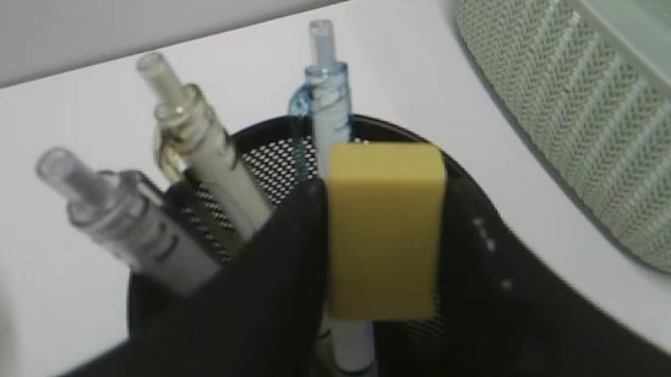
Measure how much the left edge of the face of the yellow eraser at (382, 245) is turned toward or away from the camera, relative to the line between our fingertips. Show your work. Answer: Normal (right, down, forward): [-0.04, 0.52, -0.85]
Line between the fingertips: [1.00, 0.02, -0.06]
Result: toward by 1 degree
